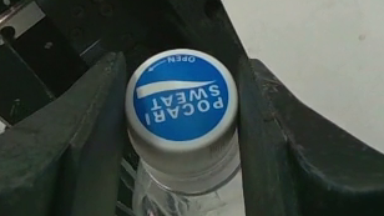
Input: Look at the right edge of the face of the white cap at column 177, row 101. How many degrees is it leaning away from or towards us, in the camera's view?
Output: Towards by 4°
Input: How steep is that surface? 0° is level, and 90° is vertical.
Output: 28°
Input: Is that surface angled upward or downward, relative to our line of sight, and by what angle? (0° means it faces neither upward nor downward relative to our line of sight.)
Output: Up by 13°
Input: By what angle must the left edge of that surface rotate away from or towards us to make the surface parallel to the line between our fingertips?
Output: Turn it towards us by 3°
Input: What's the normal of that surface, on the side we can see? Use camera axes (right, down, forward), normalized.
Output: (-0.04, -0.22, -0.97)
